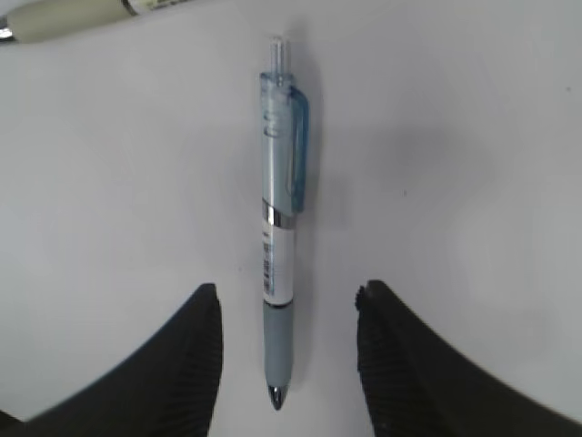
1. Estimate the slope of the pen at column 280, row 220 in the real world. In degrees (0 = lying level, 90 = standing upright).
1 deg
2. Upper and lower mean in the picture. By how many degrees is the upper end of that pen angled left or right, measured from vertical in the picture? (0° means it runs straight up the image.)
right by 1 deg
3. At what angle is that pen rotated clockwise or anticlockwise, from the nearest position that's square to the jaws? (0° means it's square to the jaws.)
clockwise by 1 deg
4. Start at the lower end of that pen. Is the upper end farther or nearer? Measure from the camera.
nearer
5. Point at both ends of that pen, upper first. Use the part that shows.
column 284, row 38 and column 276, row 410
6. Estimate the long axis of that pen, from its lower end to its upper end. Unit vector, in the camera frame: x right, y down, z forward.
(0.03, -0.92, -0.39)
